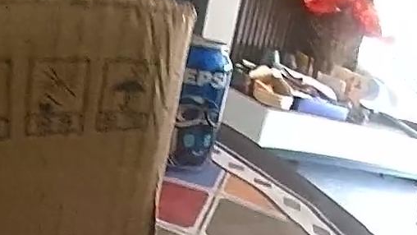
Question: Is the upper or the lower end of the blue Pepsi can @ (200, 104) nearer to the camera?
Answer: Upper.

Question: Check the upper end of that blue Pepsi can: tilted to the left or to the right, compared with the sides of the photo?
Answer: Right.

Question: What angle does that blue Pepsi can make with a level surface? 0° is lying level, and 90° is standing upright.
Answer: 86°.

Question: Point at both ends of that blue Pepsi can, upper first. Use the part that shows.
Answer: (211, 39) and (189, 170)

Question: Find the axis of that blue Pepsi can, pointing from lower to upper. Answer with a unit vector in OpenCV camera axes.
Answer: [0.19, -0.96, -0.21]

